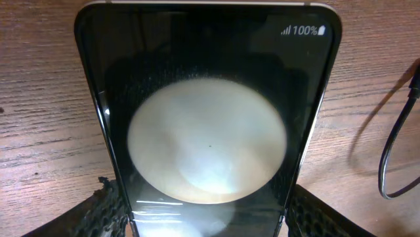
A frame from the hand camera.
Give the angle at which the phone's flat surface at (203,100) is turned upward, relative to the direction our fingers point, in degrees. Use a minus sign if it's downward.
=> 0
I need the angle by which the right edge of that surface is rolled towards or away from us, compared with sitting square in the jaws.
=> Away by 1°.
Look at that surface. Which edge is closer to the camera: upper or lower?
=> Upper.
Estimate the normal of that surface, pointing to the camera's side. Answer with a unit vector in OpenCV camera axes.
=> (0.01, 0.44, -0.90)
